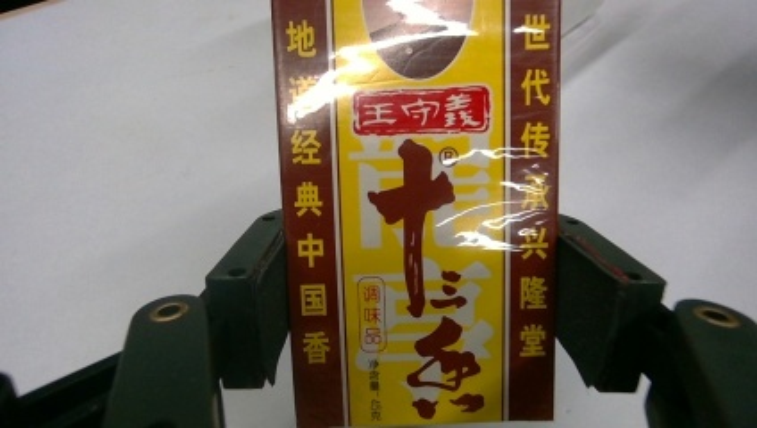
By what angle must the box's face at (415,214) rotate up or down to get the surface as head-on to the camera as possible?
Turn it 5 degrees up.
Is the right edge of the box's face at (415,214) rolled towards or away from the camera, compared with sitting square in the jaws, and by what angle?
0 degrees.
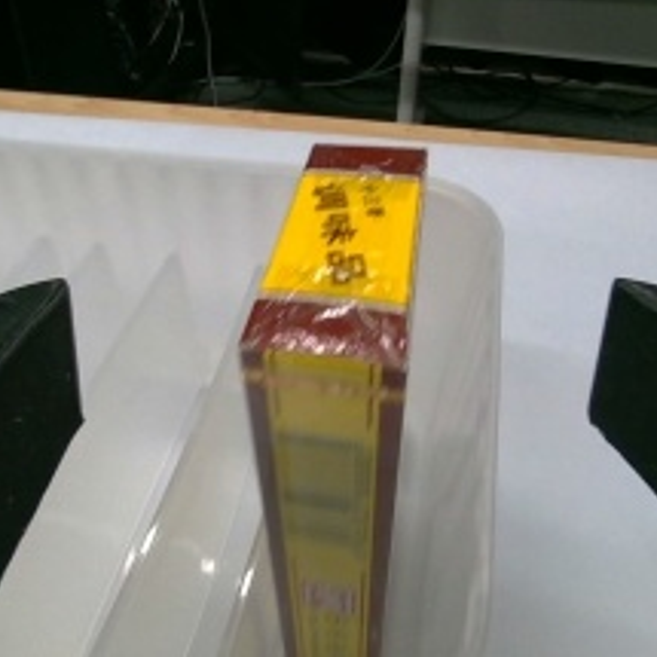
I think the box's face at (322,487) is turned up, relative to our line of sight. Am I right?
No.
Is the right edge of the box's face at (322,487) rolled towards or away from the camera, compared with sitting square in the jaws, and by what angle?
12 degrees towards the camera.
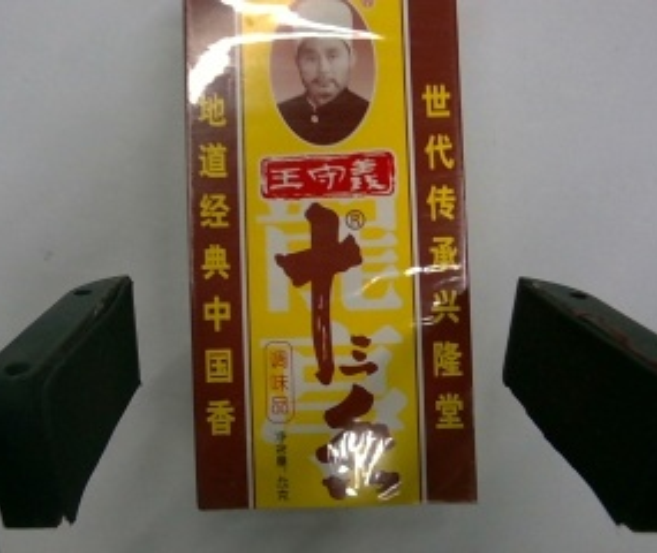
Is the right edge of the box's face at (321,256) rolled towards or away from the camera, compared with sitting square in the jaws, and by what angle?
2 degrees towards the camera.
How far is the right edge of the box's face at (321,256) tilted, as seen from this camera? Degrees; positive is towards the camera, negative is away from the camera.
-3
